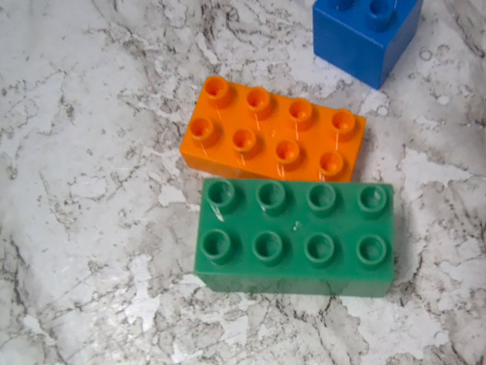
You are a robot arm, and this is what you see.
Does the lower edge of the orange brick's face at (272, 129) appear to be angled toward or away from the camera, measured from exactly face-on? Toward.
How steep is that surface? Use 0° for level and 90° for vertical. 0 degrees.
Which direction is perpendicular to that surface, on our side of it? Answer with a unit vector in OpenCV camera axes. (-0.18, -0.52, -0.84)
